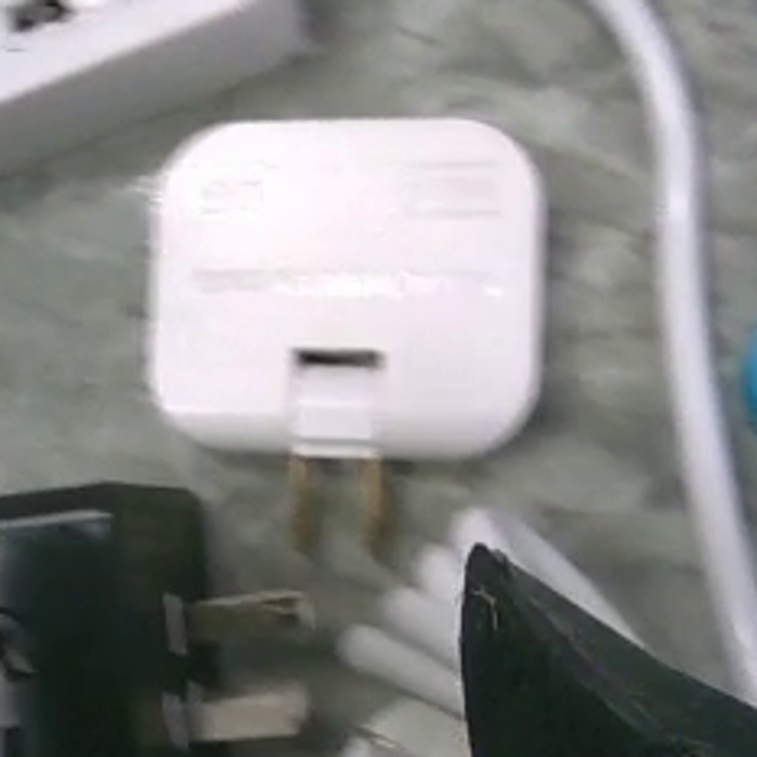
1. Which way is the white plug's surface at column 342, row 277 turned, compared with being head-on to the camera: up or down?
up
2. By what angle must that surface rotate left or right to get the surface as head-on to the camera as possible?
turn it right by 6°
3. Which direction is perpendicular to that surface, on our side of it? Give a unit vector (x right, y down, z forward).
[-0.08, -0.08, -0.99]
